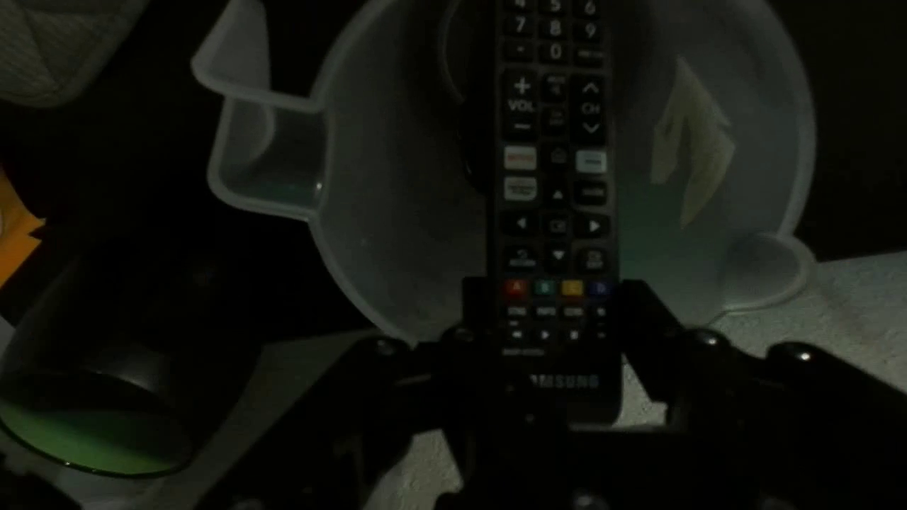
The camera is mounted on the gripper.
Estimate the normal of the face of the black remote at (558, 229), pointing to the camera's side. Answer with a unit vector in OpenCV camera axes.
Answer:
(0.13, -0.17, -0.98)
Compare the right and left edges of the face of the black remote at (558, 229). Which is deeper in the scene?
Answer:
Right.
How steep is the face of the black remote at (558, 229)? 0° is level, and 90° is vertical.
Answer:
51°.
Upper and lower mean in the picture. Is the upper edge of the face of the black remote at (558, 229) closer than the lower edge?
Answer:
No.
